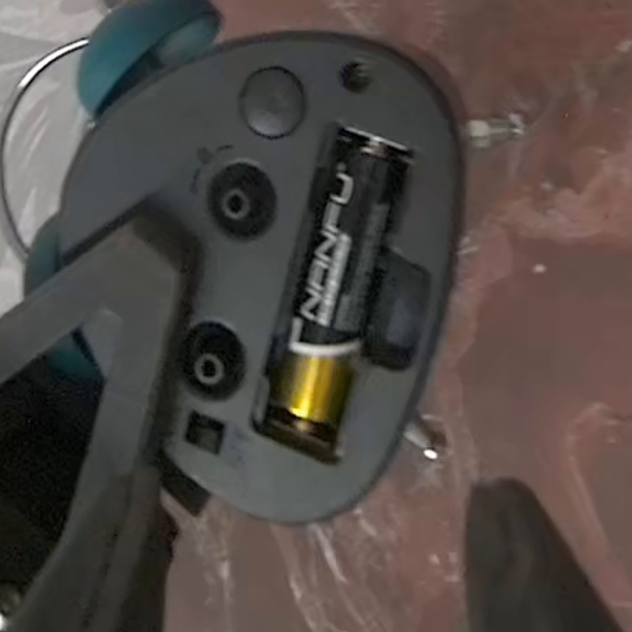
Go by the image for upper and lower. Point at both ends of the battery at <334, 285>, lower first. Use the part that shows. <294, 448> and <371, 135>
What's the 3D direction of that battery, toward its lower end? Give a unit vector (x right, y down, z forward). x=-0.26, y=0.92, z=0.30
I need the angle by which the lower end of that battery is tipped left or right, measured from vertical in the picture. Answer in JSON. {"direction": "left", "degrees": 14}
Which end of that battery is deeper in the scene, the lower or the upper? The lower end.
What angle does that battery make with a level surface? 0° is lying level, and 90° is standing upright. 14°.
